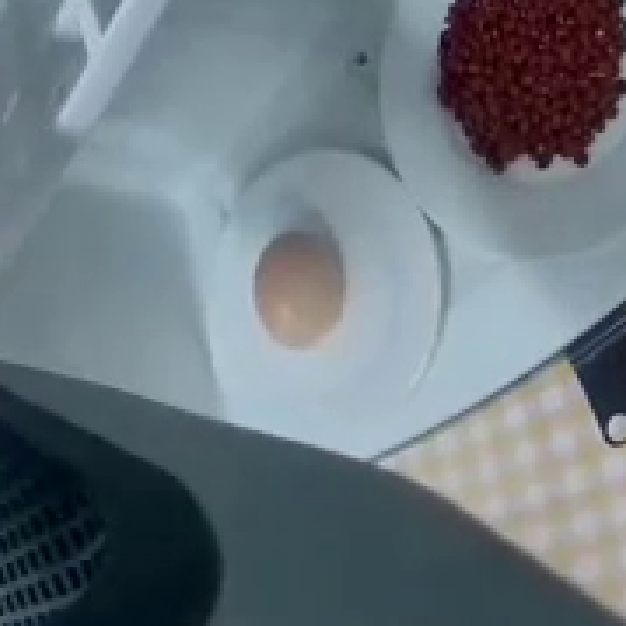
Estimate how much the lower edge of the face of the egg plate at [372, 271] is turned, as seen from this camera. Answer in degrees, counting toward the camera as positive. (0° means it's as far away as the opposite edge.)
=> 4
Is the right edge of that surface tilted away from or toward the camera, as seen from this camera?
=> Toward the camera
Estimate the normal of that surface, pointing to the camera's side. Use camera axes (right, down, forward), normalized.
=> x=-0.62, y=-0.03, z=-0.79
